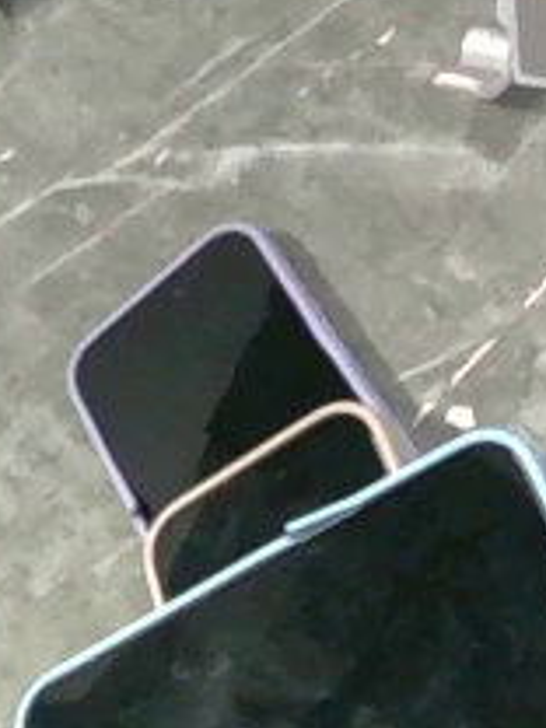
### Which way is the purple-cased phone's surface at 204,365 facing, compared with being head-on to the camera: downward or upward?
upward

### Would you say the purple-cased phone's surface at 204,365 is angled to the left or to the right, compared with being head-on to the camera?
to the left

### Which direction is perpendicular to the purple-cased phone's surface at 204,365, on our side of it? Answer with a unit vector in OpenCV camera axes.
x=-0.50, y=-0.38, z=-0.78

